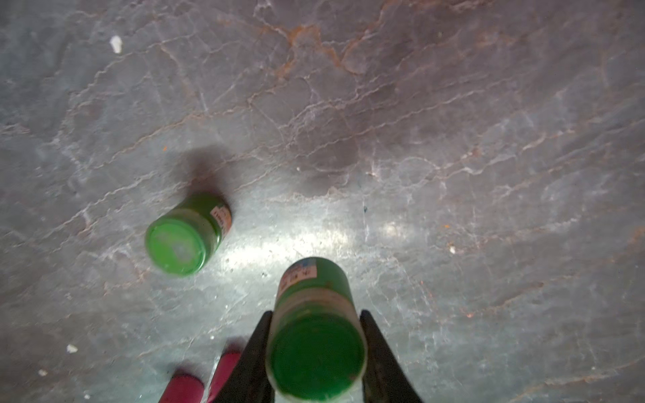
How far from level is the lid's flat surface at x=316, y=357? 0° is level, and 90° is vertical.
17 deg
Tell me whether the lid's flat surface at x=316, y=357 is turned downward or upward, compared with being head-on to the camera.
down
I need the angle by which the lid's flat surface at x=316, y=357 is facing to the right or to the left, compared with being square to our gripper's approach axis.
5 deg right
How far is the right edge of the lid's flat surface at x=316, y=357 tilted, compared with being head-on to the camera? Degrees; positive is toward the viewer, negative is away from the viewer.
-5
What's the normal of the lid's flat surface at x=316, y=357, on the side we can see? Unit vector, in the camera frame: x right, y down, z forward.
(0.09, 0.11, -0.99)
